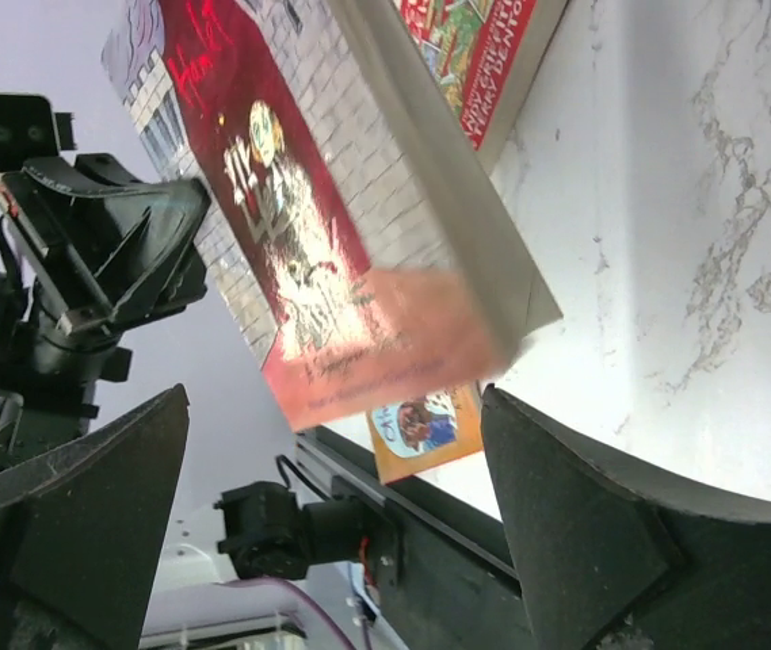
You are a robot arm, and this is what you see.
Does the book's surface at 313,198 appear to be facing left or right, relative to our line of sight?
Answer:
Left
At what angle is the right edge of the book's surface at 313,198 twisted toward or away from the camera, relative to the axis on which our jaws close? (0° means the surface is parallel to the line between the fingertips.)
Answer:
42 degrees toward
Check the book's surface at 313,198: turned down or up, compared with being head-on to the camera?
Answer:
Down
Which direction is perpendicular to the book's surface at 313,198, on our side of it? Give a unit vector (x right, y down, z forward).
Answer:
(-0.60, 0.31, -0.74)
